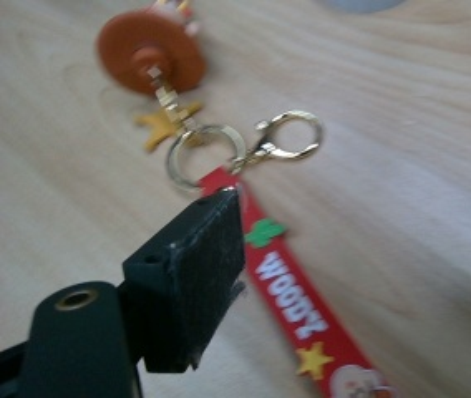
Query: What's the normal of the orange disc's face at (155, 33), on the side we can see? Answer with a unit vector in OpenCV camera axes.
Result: x=0.01, y=0.81, z=-0.59
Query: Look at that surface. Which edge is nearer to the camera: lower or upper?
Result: The upper edge
